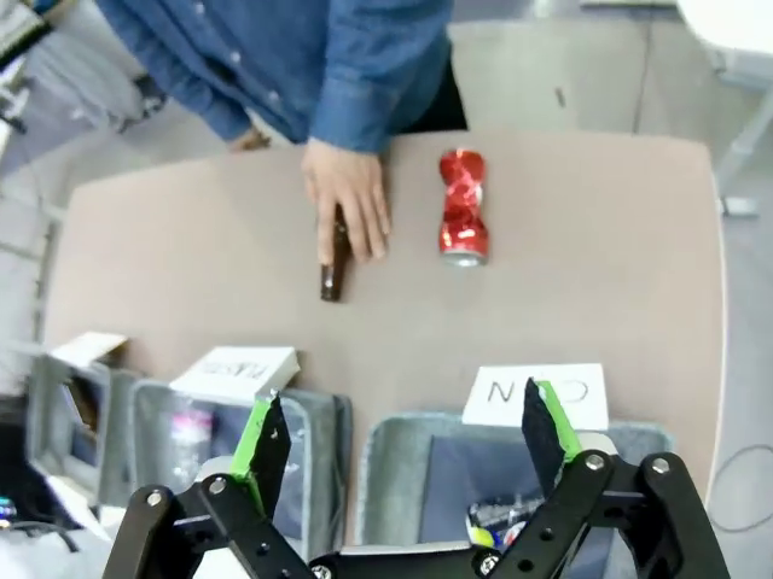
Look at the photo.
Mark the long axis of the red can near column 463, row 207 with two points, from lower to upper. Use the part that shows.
column 463, row 266 and column 462, row 148

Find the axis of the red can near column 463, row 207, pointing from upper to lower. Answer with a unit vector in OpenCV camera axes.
x=-0.05, y=0.97, z=-0.23

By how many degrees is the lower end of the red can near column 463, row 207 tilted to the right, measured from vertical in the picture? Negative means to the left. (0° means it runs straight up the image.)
1

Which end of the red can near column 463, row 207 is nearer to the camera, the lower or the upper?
Lower

